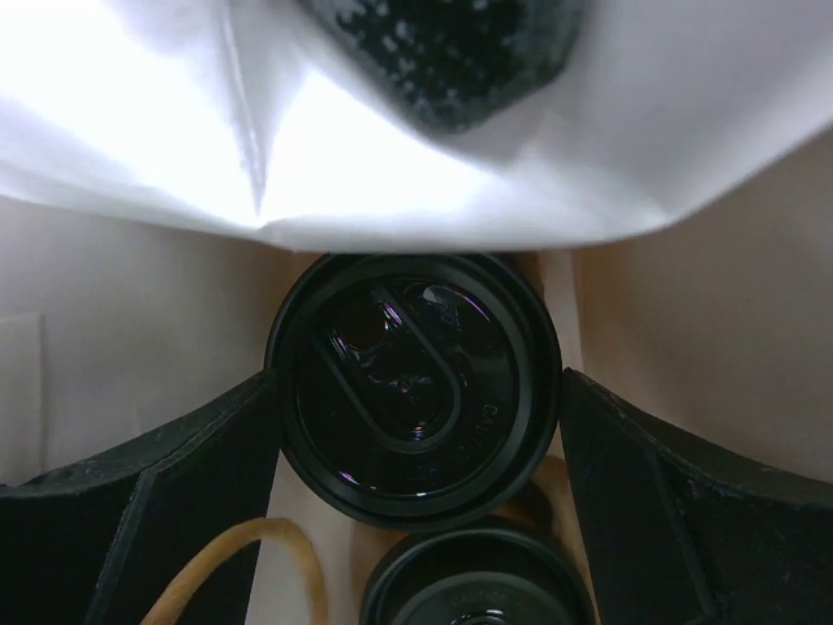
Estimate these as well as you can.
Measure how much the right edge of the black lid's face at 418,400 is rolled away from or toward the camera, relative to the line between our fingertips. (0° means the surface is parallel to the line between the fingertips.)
toward by 6°

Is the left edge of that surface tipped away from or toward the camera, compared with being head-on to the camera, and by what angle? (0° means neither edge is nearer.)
away by 7°

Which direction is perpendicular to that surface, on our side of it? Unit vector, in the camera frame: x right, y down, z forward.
x=-0.13, y=0.06, z=-0.99

